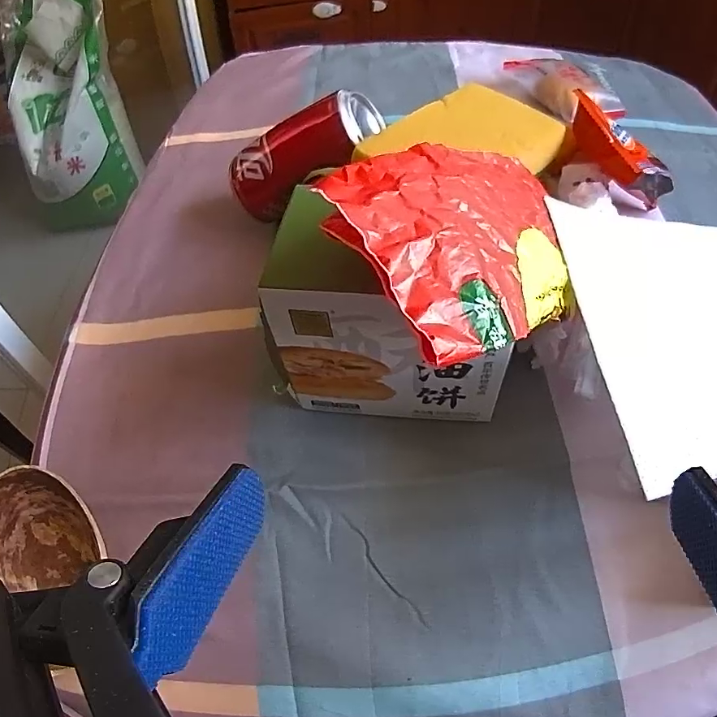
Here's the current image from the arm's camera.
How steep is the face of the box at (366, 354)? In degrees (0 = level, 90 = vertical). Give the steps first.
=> Normal (right, down, forward): x=-0.13, y=0.84, z=-0.53
Up: x=-0.10, y=-0.53, z=-0.84
Result: 89°
